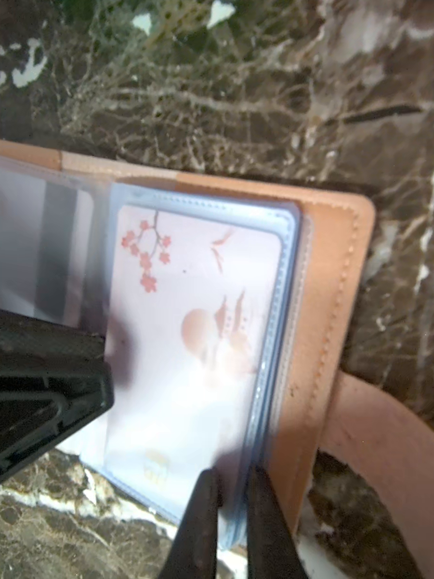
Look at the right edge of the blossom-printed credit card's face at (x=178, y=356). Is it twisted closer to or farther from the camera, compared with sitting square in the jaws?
closer to the camera
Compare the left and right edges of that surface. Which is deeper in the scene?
the left edge
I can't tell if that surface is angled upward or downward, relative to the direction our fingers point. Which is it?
upward
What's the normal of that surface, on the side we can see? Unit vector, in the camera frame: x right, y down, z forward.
(-0.40, 0.05, -0.91)
